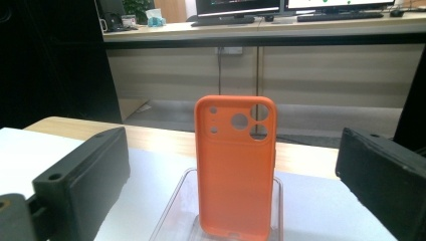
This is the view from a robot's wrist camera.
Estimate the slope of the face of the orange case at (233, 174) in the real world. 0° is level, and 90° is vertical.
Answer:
72°.
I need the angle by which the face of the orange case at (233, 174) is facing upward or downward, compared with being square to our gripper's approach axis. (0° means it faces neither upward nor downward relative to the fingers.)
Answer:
Upward by 2°.
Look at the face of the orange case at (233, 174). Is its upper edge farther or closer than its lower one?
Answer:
Closer.
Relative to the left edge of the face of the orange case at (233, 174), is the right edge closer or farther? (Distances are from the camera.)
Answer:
Closer.
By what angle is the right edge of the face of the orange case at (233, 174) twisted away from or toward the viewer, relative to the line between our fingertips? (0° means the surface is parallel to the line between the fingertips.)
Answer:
Toward the viewer by 14°.
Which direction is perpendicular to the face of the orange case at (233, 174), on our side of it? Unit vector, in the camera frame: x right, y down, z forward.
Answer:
[-0.24, 0.26, -0.94]
